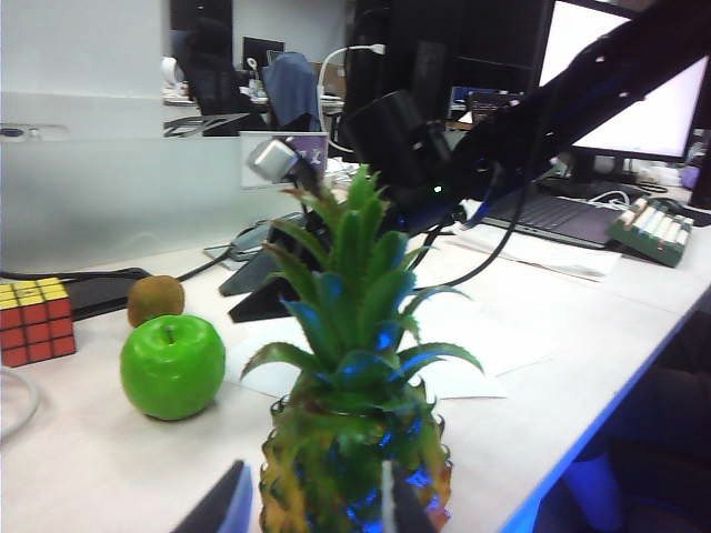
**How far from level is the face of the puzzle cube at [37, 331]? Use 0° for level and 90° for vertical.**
88°.

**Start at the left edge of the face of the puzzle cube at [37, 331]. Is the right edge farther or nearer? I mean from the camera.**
Farther.

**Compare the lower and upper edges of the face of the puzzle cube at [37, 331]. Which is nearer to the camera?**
Upper.

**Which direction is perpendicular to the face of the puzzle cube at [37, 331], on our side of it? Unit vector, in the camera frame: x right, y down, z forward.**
[0.62, 0.31, -0.72]

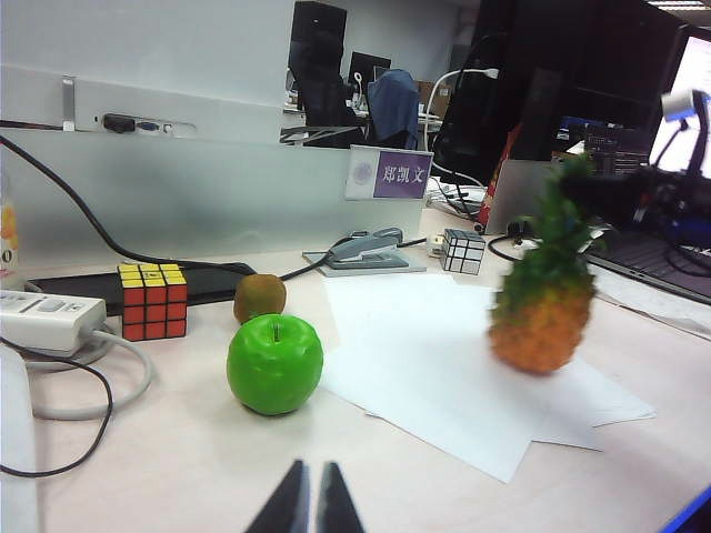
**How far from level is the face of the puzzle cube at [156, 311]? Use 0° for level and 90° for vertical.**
88°.

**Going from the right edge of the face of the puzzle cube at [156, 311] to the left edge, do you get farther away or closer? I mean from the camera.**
Closer.

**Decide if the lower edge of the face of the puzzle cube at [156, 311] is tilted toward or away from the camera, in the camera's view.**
Away.

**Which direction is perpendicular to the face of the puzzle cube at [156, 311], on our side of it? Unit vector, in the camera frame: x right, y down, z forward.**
[0.46, 0.35, -0.81]

